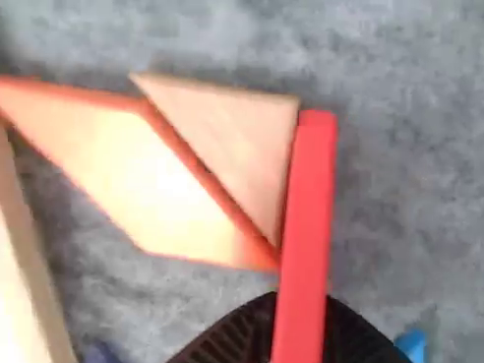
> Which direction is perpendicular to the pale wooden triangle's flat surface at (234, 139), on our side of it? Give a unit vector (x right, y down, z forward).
x=-0.20, y=0.32, z=-0.93
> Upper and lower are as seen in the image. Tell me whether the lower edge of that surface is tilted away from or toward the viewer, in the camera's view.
away
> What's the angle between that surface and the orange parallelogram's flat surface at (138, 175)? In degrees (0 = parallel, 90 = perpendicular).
3°
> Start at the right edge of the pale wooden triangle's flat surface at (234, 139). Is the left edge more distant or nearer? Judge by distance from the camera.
more distant
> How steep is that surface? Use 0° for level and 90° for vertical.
1°
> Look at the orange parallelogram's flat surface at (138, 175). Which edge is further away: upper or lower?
lower
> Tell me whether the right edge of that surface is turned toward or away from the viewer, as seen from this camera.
toward
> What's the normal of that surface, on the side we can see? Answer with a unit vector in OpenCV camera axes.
x=-0.21, y=0.38, z=-0.90
